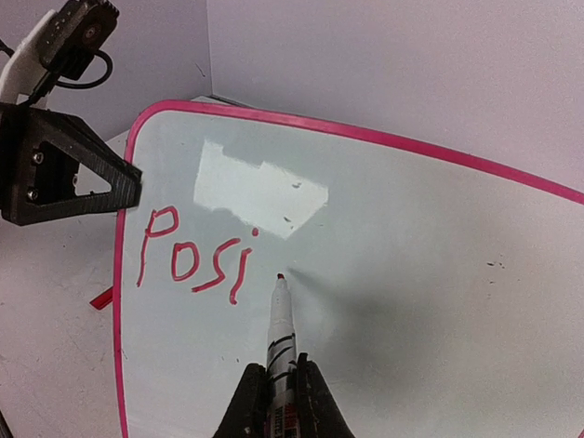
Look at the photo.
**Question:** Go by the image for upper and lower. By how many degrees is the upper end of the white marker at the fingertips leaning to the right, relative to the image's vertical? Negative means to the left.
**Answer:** 0

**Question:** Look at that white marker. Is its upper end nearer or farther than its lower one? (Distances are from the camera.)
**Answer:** farther

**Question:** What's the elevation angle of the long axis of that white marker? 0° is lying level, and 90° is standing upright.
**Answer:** 24 degrees

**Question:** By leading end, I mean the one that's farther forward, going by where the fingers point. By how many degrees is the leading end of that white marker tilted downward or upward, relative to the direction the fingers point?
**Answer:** 7 degrees downward

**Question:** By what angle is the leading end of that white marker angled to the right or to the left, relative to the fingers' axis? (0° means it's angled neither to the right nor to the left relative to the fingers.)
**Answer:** 0 degrees

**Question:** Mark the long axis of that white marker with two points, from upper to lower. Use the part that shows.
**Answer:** (x=281, y=273) and (x=283, y=437)

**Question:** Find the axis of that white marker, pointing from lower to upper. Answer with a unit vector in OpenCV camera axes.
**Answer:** [-0.03, -0.34, 0.94]

